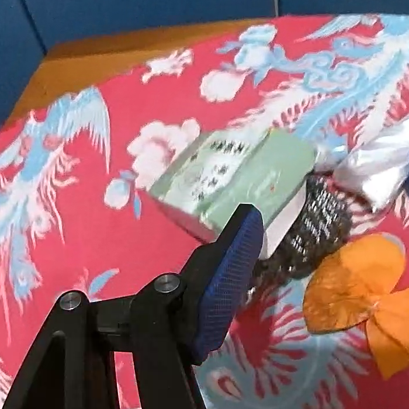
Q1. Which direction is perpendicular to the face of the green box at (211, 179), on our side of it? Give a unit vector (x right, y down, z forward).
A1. x=-0.56, y=-0.55, z=-0.62

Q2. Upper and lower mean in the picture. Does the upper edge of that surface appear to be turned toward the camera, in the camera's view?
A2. No

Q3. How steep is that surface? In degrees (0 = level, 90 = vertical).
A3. 20°

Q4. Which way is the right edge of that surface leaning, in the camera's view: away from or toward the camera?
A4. Toward

